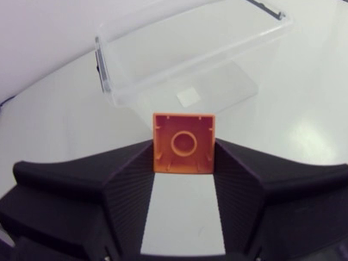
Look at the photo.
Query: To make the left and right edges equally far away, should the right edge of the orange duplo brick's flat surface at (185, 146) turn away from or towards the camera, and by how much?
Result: 0 degrees
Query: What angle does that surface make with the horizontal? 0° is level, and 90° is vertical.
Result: 31 degrees
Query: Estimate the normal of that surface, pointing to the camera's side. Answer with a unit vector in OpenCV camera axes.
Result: [-0.06, 0.07, -1.00]
